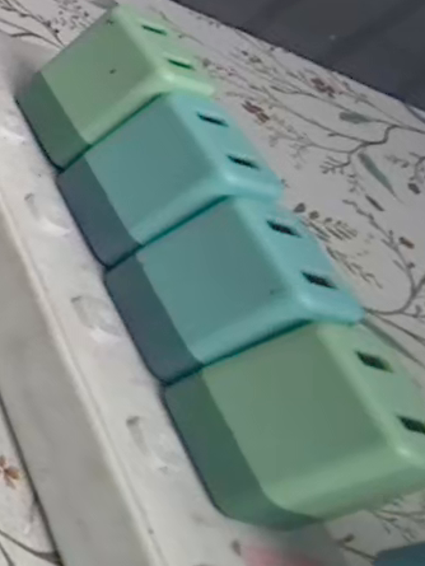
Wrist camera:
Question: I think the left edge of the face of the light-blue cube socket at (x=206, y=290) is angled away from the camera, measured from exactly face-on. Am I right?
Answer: Yes.

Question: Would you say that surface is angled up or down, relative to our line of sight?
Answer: Up.

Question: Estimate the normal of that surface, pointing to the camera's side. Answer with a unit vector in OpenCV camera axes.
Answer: (-0.57, -0.19, -0.80)

